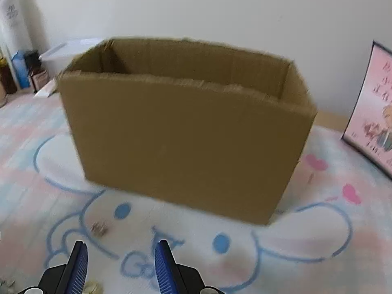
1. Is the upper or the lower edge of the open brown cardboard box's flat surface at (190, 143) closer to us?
The upper edge.
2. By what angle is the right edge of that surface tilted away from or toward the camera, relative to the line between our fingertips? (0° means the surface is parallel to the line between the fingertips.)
Toward the camera by 24°.
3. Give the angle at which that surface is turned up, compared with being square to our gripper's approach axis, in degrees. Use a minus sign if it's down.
-37
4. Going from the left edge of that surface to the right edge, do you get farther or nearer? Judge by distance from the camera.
Nearer.
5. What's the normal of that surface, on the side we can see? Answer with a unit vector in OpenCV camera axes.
x=-0.20, y=0.61, z=-0.77
